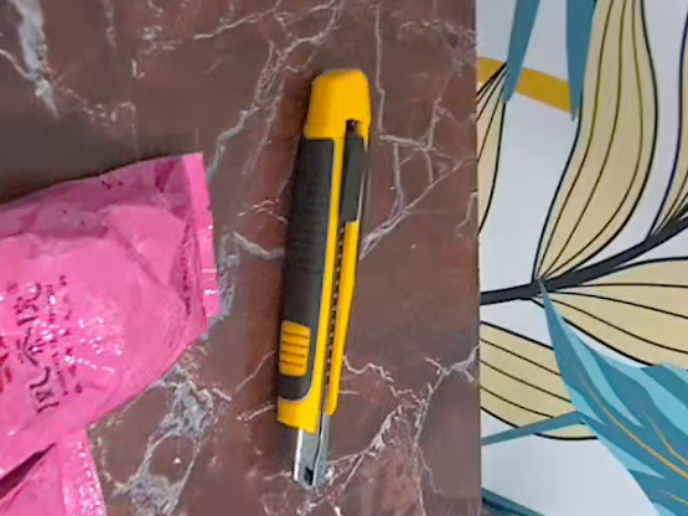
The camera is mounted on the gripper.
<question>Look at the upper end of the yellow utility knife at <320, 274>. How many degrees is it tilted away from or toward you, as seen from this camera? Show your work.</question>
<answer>Ends: upper <341, 68>; lower <298, 485>
Axis, lower to upper (right, down, forward): x=0.11, y=-0.99, z=-0.04
Result: Toward me by 4°.</answer>
